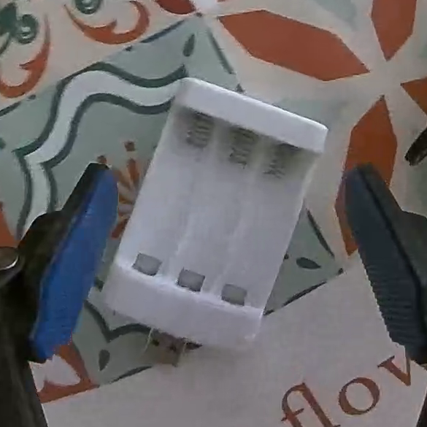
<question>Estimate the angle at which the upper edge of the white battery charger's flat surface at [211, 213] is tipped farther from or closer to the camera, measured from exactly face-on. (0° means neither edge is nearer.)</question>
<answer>closer to the camera by 3°</answer>
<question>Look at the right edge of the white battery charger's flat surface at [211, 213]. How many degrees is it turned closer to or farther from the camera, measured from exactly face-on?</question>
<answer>0°</answer>
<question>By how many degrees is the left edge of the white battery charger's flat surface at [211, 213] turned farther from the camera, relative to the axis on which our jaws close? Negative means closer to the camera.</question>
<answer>-1</answer>
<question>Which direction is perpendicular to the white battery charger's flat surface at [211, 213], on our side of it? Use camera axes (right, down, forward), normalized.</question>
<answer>[0.00, 0.05, -1.00]</answer>
